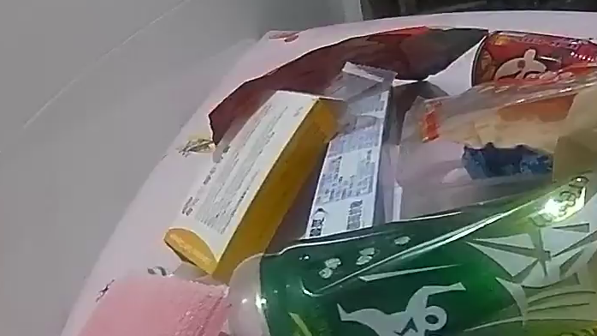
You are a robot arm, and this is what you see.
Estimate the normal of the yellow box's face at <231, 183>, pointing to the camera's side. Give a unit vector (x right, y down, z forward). [-0.59, -0.53, -0.61]
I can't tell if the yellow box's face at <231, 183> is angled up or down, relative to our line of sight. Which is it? Up.
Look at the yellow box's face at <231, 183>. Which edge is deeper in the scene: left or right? Left.
